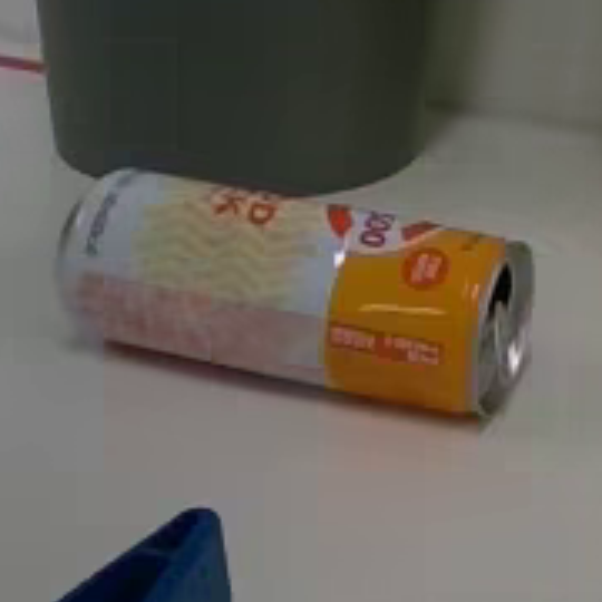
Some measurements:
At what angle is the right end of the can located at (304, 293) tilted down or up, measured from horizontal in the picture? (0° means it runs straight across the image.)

11° down

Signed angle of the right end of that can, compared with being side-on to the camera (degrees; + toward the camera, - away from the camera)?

25

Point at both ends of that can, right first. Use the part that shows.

(530, 338) and (59, 245)

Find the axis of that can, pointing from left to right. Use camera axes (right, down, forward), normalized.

x=0.89, y=0.19, z=-0.41

